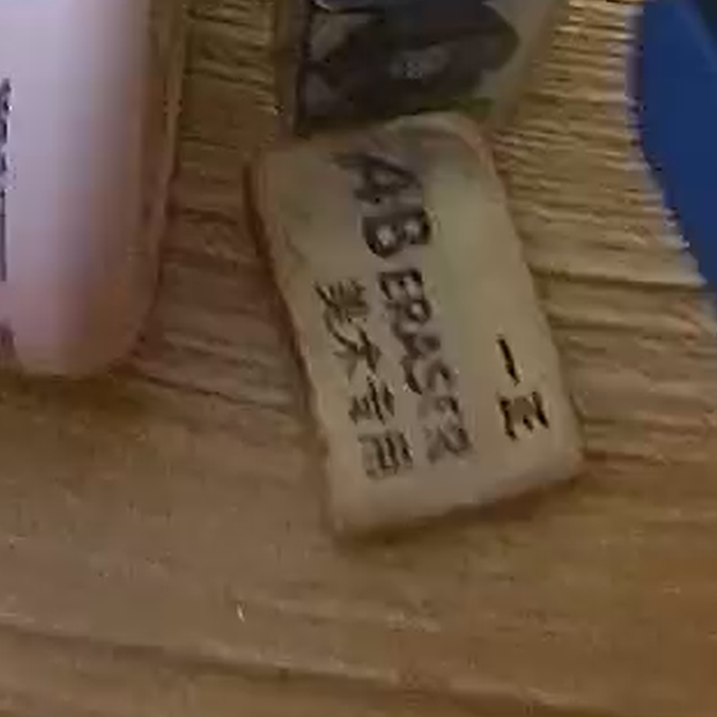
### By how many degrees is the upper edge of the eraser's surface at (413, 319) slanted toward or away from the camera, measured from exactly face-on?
14° away from the camera

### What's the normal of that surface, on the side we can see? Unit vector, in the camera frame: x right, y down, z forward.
(0.02, -0.22, -0.98)

